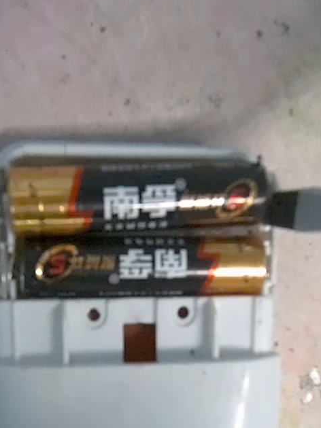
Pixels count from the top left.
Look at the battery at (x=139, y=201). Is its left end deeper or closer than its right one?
Closer.
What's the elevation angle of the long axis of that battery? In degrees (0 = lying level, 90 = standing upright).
8°.
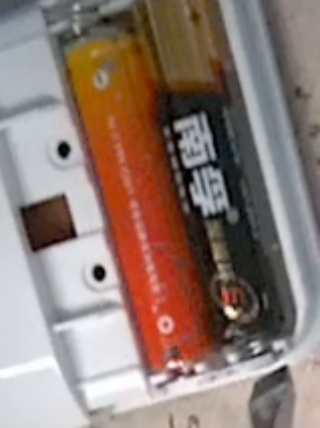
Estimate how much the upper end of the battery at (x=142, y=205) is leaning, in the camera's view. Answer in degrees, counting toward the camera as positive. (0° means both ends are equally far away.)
-2
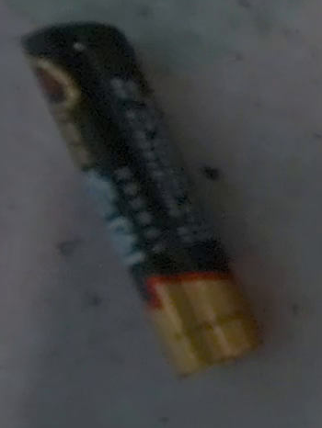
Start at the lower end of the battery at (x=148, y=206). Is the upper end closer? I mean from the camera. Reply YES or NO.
NO
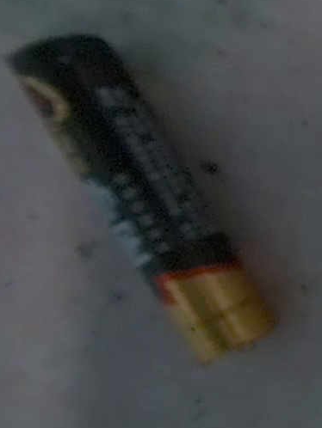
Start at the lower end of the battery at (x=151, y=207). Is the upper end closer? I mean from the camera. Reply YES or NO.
NO
